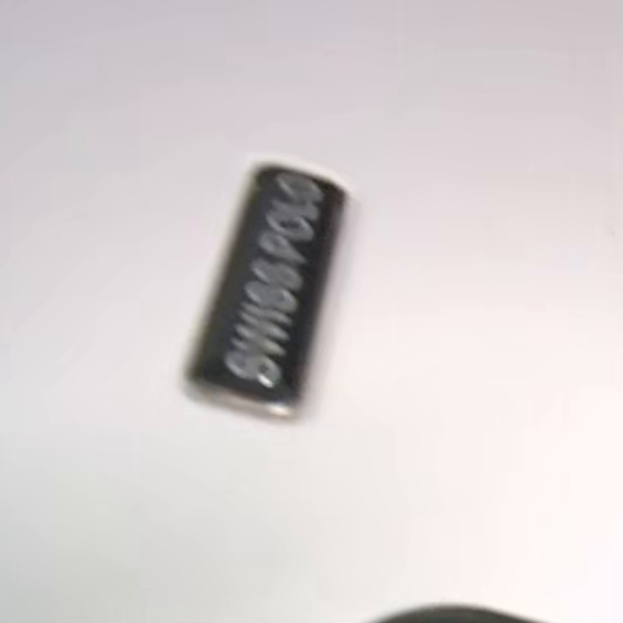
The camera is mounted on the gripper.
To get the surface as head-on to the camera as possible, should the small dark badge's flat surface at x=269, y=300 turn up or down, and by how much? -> turn it 56 deg down
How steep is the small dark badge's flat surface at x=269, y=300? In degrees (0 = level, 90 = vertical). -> 3 deg
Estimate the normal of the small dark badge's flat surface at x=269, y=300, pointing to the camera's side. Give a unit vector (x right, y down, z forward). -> [0.06, -0.82, -0.56]
